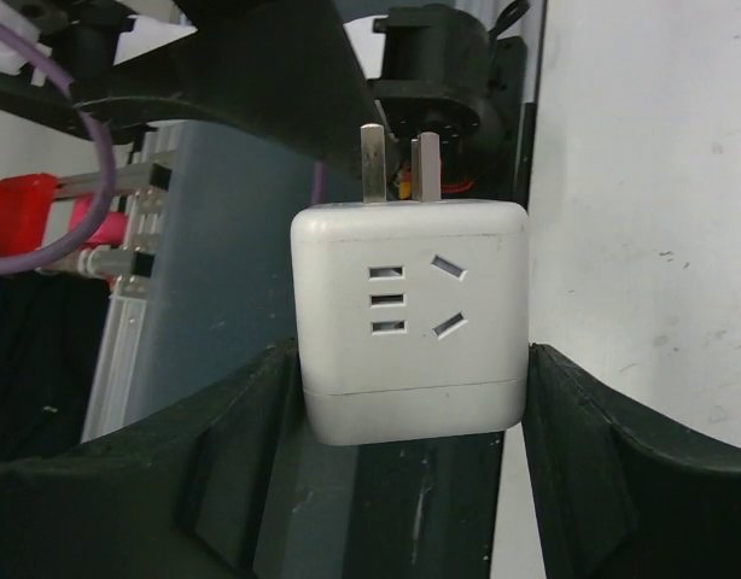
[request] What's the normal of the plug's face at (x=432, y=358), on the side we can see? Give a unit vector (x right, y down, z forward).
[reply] x=0.04, y=0.17, z=-0.99
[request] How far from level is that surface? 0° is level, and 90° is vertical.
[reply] 43°
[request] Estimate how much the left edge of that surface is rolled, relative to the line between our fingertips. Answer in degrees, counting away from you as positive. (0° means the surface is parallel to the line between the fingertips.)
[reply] -8
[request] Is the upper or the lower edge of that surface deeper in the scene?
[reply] the lower edge
